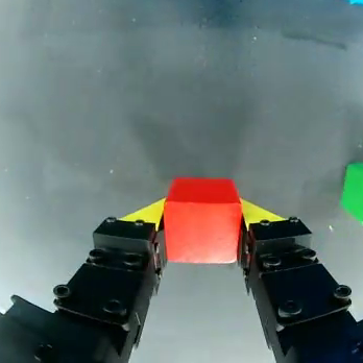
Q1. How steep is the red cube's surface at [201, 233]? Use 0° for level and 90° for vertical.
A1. 7 degrees.

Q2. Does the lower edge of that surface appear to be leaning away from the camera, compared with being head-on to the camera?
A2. Yes.

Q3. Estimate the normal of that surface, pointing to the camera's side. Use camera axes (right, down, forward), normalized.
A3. (-0.14, 0.27, -0.95)

